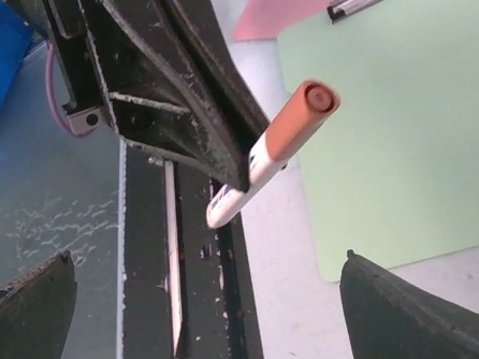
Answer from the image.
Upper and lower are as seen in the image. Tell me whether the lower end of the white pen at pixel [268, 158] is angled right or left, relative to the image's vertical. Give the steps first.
Ends: lower [212, 228]; upper [327, 85]
Result: left
